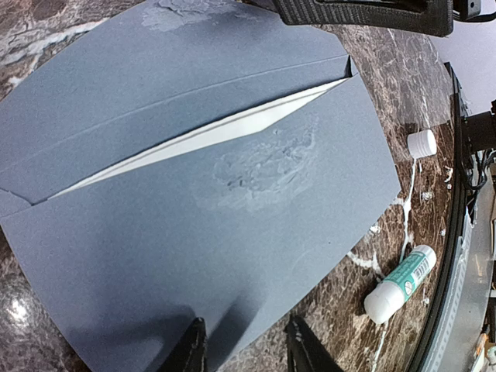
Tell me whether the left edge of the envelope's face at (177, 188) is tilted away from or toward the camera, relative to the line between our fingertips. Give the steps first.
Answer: Normal (right, down, forward): x=0.49, y=-0.14, z=-0.86
Line between the fingertips: x=1.00, y=-0.02, z=0.01
Result: Toward the camera.
